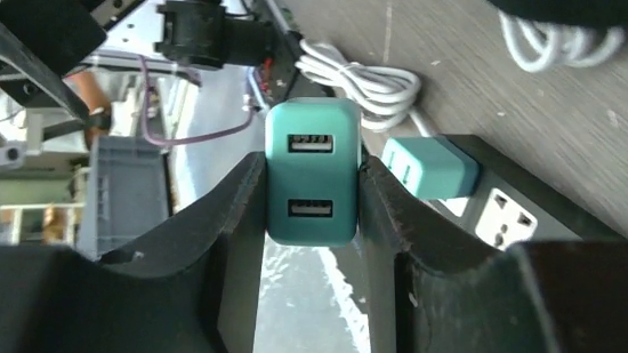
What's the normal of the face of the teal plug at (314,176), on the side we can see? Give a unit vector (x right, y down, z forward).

[-0.05, 0.18, -0.98]

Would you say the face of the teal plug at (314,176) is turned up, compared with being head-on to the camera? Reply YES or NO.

NO

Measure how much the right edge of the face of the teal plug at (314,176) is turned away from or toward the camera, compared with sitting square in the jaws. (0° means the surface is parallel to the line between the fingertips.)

Toward the camera by 2 degrees.

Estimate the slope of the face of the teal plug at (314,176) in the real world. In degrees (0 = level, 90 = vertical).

59 degrees.

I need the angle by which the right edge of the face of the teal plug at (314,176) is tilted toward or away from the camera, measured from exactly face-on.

Toward the camera by 3 degrees.

